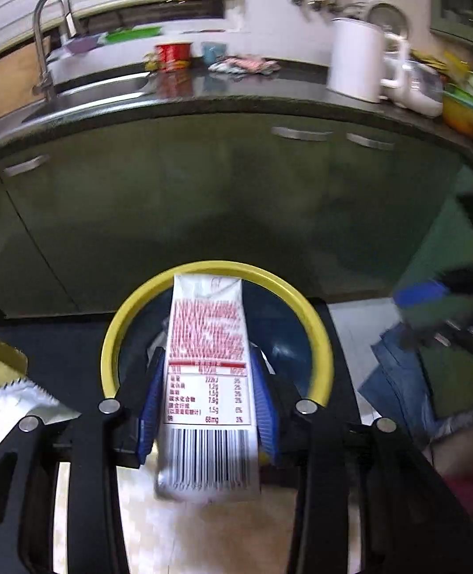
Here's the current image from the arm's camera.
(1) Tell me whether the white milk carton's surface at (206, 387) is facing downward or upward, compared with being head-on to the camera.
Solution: Up.
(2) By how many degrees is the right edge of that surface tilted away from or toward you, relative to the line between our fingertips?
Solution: 5° away.
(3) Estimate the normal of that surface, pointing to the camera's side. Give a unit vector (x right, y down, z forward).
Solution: x=0.18, y=-0.71, z=-0.68
